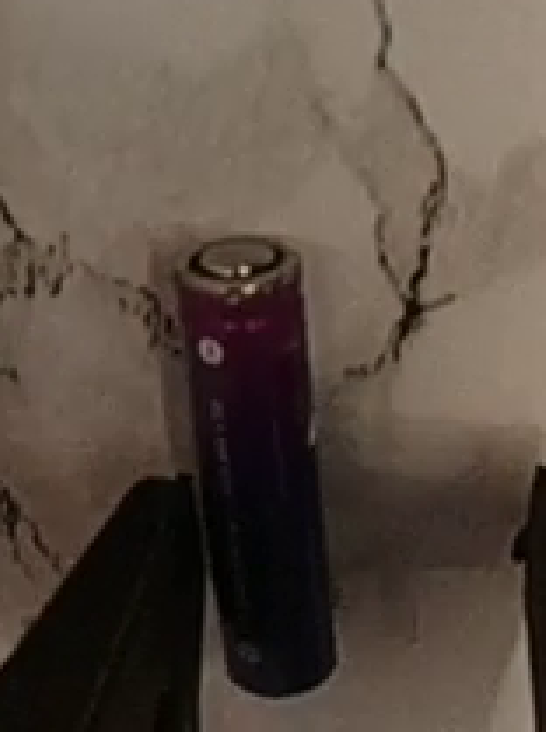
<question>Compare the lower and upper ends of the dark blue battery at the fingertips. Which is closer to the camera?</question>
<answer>The upper end.</answer>
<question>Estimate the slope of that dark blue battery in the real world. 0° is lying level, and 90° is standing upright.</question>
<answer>1°.</answer>
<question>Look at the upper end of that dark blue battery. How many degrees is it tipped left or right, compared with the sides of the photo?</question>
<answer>5° left.</answer>
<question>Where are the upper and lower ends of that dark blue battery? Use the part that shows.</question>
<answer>(245,238) and (282,696)</answer>
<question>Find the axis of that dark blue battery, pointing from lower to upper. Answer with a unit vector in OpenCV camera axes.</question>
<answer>(-0.06, -0.89, -0.46)</answer>
